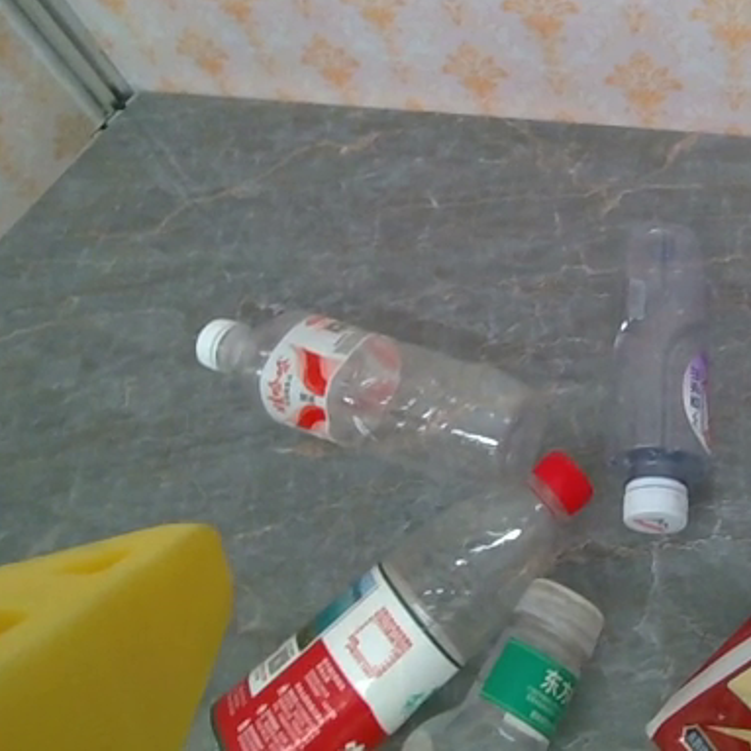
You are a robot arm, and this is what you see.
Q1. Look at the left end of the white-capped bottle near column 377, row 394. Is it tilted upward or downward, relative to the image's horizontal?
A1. up

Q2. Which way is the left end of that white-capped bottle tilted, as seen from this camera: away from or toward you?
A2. away

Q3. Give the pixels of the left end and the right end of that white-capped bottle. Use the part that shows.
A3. column 200, row 332 and column 539, row 449

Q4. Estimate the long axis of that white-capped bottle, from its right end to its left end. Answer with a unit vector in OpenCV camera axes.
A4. x=-0.80, y=-0.29, z=0.52

